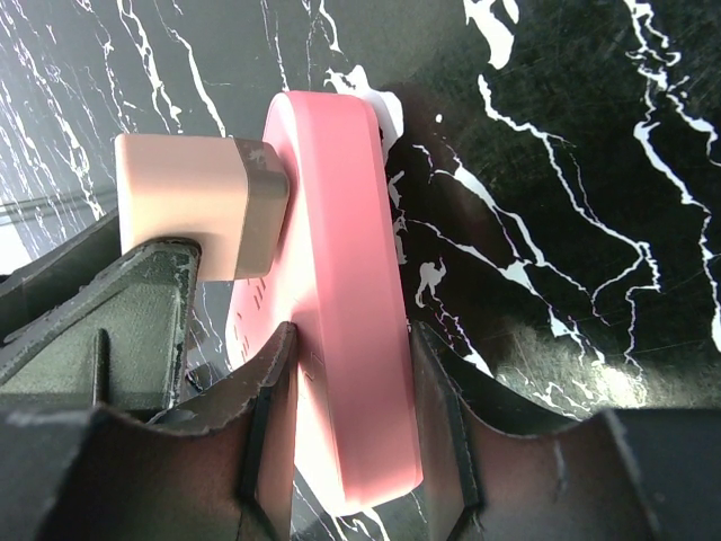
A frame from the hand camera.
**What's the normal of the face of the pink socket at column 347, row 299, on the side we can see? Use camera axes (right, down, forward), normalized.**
(0.26, -0.03, -0.97)

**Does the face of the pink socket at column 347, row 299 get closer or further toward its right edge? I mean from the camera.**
Further.

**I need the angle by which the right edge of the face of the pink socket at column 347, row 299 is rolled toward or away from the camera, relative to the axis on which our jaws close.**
16° away from the camera.

